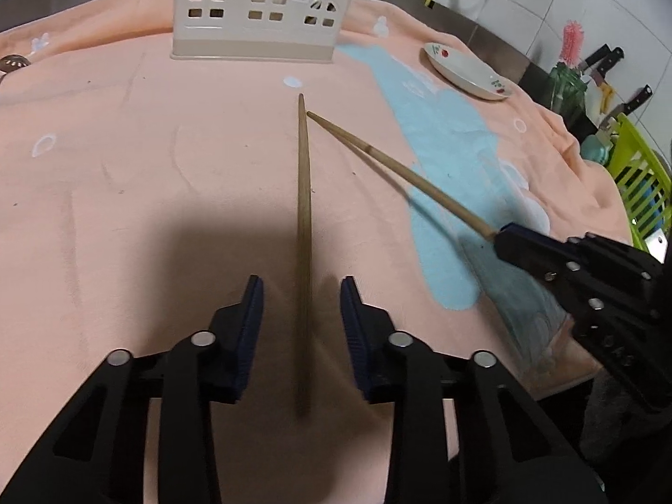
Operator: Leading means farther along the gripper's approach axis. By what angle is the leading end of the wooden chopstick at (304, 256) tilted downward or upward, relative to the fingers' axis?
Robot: 37° up
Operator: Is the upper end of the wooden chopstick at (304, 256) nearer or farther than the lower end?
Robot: farther
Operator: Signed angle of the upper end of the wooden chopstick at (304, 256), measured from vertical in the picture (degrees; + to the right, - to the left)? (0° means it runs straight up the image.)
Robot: 0
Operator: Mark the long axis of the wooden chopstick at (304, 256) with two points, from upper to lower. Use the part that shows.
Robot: (303, 93) and (303, 417)
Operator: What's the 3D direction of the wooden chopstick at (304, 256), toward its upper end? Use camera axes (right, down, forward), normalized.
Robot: (-0.06, -0.87, 0.49)
